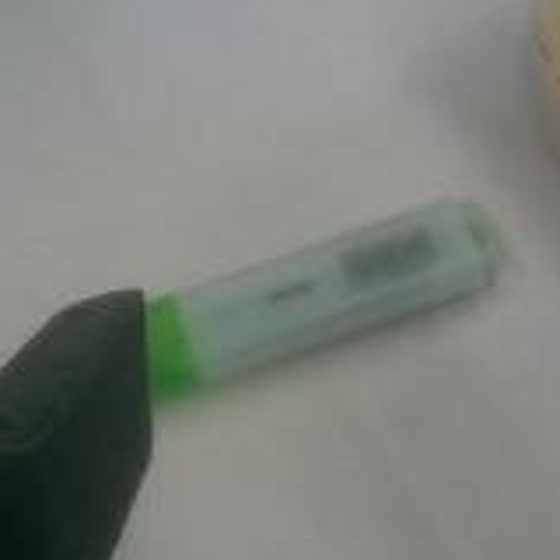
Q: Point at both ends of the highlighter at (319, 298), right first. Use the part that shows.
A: (496, 235) and (141, 361)
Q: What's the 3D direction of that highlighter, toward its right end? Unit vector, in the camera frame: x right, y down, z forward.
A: x=0.94, y=-0.33, z=0.07
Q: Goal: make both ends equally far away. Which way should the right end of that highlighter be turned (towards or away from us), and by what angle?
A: turn it towards us by 7 degrees
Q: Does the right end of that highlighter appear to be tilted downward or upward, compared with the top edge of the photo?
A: up
